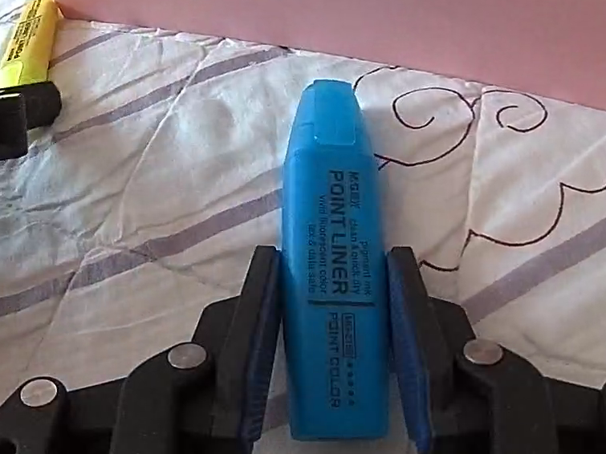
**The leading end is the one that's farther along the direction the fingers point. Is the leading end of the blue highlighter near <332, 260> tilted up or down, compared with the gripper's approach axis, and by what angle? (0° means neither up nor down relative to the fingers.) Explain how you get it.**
Ends: upper <323, 80>; lower <342, 440>
Axis, lower to upper (right, down, forward): x=-0.02, y=-0.90, z=0.43
Fingers: x=0.05, y=-0.42, z=0.91
Result: Up by 40 degrees.

